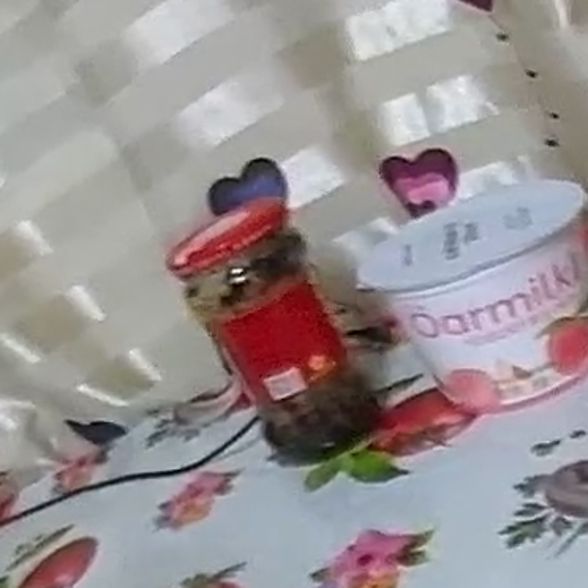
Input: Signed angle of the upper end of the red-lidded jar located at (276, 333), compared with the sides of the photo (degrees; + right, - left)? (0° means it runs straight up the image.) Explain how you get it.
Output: Ends: upper (222, 212); lower (331, 454)
Result: -24
